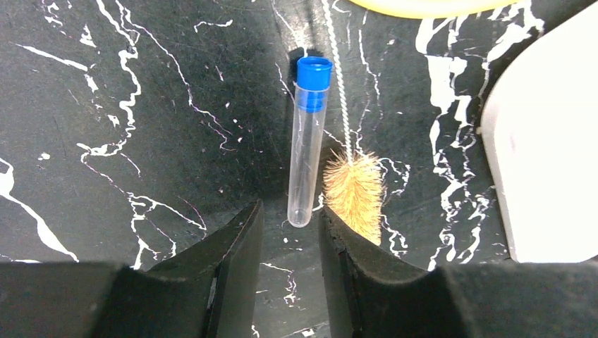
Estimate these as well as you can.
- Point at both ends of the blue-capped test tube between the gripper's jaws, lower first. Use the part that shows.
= column 297, row 227 and column 315, row 56
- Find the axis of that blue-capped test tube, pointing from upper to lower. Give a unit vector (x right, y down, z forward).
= [-0.07, 0.78, 0.63]
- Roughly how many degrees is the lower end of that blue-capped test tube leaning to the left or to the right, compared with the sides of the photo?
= left by 6°
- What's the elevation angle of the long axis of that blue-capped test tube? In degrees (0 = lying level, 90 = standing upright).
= 3°
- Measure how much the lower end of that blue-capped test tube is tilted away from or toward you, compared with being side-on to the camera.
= away by 37°
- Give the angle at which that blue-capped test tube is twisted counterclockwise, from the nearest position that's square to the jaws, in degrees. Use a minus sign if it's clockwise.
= -3
